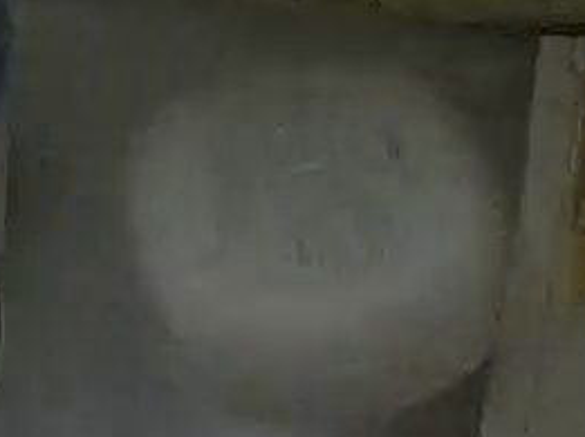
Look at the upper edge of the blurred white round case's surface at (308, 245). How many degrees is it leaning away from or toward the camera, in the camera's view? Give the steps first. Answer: Normal (right, down, forward): (-0.18, -0.04, -0.98)
Result: away by 1 degree
